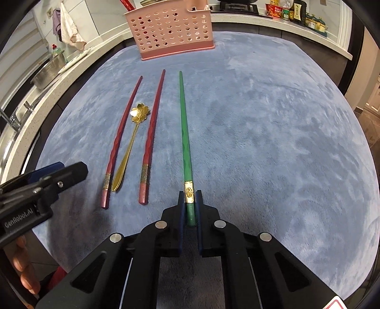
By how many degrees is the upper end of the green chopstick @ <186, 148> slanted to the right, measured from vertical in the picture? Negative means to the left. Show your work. Ends: upper <180, 71>; lower <192, 226>
Result: -4
